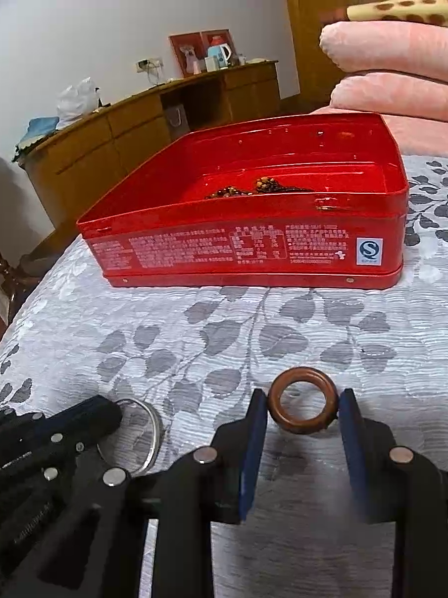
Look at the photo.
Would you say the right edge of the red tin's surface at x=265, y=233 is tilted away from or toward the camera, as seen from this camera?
Toward
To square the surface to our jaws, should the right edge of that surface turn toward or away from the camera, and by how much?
Turn it 8 degrees away from the camera
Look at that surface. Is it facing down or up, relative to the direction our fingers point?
Down
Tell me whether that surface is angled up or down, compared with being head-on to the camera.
Down
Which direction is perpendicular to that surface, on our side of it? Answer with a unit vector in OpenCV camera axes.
x=-0.31, y=0.71, z=-0.63
